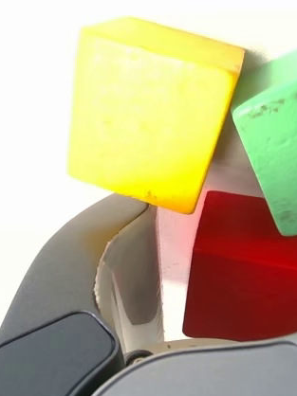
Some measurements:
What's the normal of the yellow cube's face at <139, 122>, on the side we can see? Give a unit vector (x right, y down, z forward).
[-0.26, 0.44, -0.86]
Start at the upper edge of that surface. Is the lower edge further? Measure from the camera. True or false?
true
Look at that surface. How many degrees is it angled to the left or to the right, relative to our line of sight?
to the left by 17 degrees
